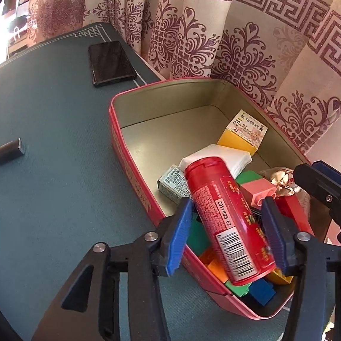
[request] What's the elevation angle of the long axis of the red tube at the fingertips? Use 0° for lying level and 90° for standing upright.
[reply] 1 degree
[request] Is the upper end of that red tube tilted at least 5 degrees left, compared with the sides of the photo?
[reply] Yep
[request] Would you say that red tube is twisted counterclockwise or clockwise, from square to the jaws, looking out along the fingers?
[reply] Counterclockwise
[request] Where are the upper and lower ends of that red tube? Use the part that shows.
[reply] <199, 159> and <257, 279>
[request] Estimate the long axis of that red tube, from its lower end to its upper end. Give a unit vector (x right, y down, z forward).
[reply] [-0.31, -0.86, 0.40]
